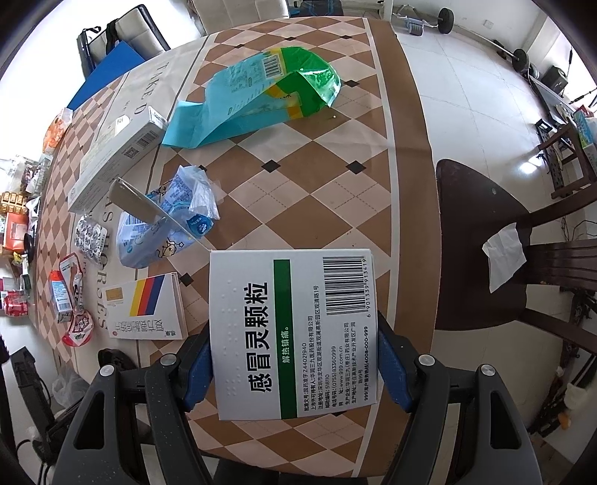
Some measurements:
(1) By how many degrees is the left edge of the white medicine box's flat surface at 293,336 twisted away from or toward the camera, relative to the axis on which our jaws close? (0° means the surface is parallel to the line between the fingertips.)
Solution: toward by 7°
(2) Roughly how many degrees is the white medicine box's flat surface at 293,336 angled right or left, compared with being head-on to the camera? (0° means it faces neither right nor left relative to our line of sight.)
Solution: right by 6°
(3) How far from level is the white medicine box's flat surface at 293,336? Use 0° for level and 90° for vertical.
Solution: 18°
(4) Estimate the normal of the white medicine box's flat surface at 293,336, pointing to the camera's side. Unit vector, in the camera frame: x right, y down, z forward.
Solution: x=0.13, y=-0.28, z=-0.95
